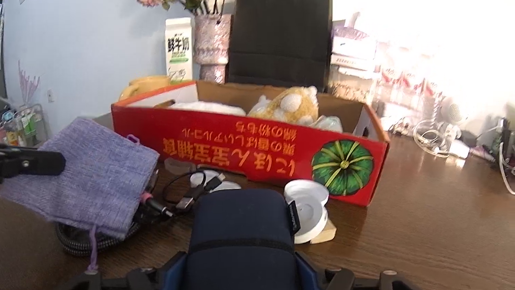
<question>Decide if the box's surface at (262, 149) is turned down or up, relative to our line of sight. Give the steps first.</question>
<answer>Normal (right, down, forward): (-0.30, 0.37, -0.88)
Result: down</answer>
